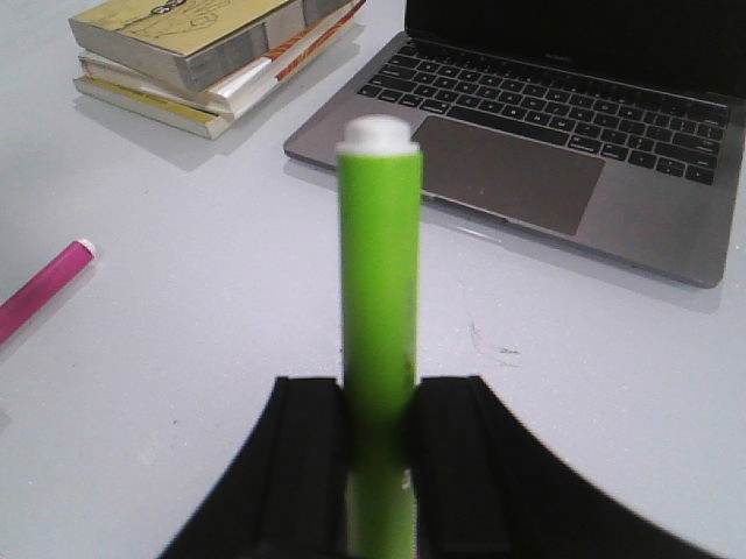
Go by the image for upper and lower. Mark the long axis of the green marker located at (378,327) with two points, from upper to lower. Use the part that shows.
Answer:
(380,115) and (376,558)
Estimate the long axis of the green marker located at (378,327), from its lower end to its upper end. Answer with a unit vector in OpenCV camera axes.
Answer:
(0.01, -0.95, -0.30)
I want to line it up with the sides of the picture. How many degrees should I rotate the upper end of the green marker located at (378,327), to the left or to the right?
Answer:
0 degrees
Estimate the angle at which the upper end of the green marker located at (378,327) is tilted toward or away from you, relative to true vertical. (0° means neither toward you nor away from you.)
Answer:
away by 33 degrees
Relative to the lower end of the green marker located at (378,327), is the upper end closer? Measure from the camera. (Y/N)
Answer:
Y
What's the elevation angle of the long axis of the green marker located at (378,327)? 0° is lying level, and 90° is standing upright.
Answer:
57 degrees
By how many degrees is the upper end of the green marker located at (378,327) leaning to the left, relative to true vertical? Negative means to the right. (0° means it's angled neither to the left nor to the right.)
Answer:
-5
